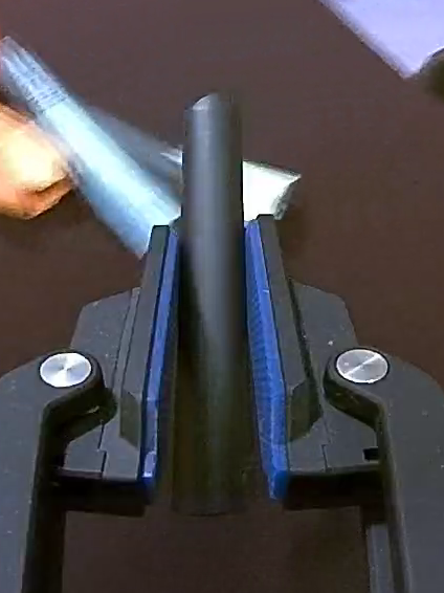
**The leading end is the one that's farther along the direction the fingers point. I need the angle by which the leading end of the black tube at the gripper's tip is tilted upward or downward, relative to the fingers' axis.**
Up by 38°.

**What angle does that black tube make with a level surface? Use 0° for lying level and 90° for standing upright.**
12°.

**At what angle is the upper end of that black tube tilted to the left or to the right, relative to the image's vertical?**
Right by 1°.

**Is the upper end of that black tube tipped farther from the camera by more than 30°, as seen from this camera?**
No.

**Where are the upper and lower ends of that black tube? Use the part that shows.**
<215, 95> and <209, 514>

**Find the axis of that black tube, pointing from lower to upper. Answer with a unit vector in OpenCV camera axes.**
[0.01, -0.95, 0.32]

